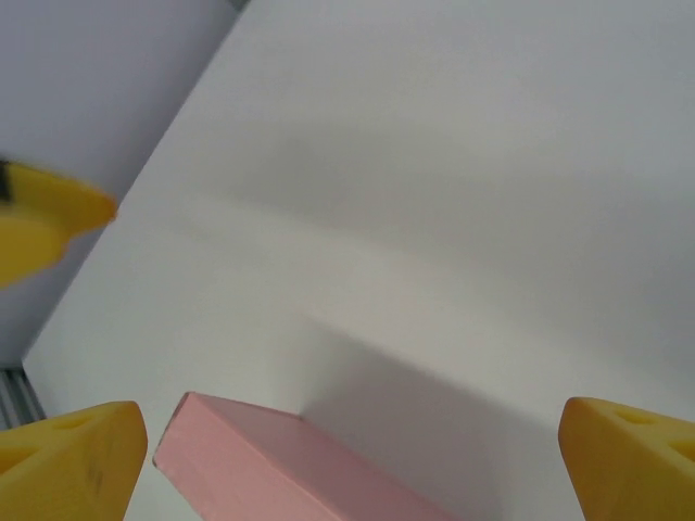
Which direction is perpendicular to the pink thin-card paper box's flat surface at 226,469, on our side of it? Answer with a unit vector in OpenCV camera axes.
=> (-0.52, -0.43, -0.74)
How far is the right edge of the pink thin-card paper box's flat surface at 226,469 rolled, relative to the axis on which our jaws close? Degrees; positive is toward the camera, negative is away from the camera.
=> 30
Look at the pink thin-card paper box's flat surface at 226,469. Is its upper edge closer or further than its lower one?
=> Further
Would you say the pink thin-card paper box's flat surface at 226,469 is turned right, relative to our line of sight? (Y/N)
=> N
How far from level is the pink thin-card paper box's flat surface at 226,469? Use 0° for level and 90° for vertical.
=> 2°
